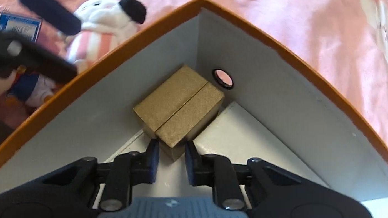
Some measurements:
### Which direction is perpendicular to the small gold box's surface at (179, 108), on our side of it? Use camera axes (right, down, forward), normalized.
[0.13, -0.33, -0.93]

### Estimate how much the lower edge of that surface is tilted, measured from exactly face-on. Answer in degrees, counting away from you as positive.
-20

